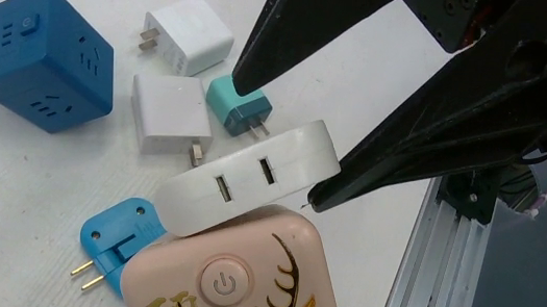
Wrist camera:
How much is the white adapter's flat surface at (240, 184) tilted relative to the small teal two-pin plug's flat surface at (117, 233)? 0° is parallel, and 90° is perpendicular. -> 32°
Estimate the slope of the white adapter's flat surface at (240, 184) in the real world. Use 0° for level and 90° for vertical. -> 32°
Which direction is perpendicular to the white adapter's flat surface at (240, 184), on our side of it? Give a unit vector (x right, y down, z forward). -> (0.08, -0.08, -0.99)
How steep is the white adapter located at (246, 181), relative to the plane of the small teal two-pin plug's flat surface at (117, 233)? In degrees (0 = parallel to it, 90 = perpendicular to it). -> 27°
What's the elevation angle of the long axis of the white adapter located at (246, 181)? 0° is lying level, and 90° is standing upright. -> 26°
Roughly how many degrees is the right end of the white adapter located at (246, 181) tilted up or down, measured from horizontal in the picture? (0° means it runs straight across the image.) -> 22° up
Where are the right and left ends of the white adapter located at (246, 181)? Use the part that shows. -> (333, 146) and (158, 216)
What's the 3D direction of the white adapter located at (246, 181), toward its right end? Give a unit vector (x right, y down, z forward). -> (0.93, -0.36, 0.11)
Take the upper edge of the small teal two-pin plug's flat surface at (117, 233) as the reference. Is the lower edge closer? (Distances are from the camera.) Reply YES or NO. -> YES
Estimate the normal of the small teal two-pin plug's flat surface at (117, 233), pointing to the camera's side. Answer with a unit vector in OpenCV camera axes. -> (0.39, -0.48, -0.78)
